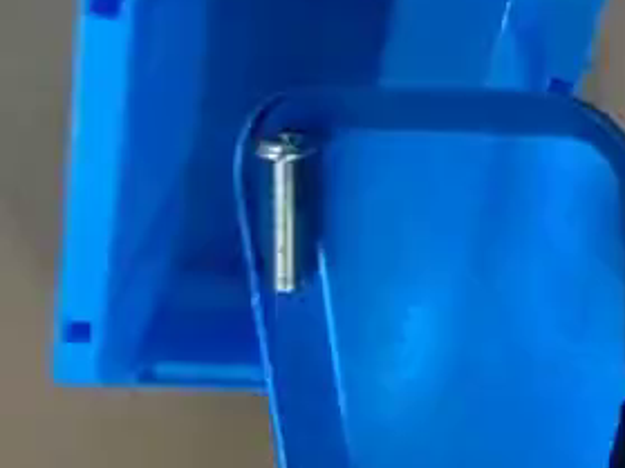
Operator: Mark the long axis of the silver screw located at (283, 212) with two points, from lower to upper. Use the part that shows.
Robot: (285, 292) and (282, 133)
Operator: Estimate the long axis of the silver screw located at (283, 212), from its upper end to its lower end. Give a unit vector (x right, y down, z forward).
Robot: (0.03, 0.91, 0.40)
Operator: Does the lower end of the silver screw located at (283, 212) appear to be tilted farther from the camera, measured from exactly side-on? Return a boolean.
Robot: true
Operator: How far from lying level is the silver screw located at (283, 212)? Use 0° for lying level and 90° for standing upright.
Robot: 7°
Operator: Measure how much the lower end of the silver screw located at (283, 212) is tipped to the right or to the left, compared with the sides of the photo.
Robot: 1° right
